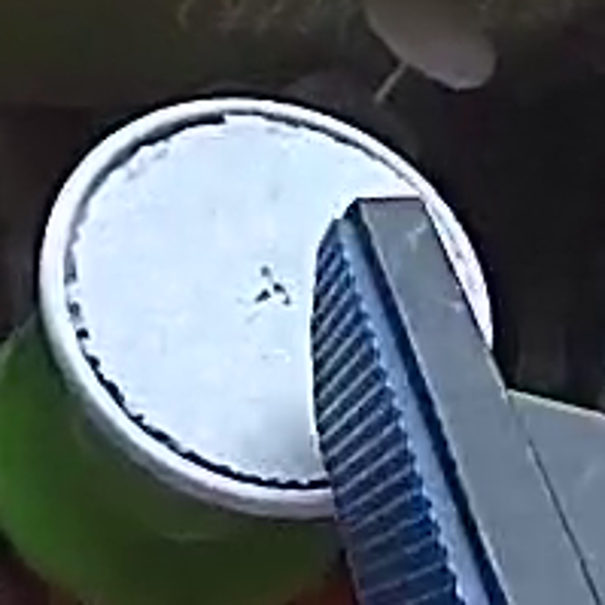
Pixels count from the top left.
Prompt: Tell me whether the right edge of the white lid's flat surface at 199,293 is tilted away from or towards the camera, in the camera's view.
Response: away

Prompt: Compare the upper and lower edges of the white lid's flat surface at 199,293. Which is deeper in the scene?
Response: upper

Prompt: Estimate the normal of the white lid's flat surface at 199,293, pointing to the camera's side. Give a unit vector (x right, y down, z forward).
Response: [0.30, -0.46, -0.84]

